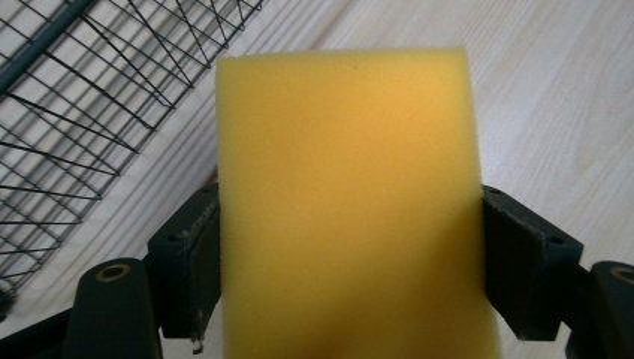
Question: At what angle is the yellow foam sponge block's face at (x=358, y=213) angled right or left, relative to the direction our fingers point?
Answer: right by 2 deg

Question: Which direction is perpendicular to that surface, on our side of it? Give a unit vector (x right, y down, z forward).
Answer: [0.03, -0.05, -1.00]

